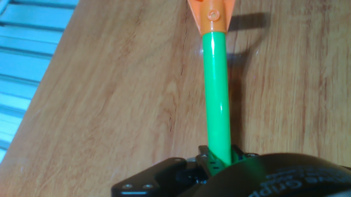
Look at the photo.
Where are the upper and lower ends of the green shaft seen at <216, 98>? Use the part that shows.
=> <213, 32> and <221, 165>
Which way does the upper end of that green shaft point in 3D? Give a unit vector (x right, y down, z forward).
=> x=-0.05, y=-1.00, z=0.05
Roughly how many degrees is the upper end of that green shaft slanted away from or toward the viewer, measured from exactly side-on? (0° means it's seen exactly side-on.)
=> 2 degrees away.
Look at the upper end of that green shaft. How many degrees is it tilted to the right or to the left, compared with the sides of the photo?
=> 3 degrees left.
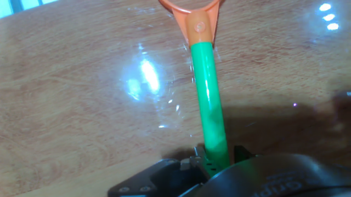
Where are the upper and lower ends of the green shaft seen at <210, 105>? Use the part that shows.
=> <200, 42> and <220, 169>
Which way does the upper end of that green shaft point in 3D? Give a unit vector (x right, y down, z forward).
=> x=-0.15, y=-0.98, z=0.11
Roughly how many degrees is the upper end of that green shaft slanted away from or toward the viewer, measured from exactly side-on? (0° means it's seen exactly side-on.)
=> 4 degrees away.
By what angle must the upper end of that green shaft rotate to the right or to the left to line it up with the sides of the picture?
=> Turn it 9 degrees right.
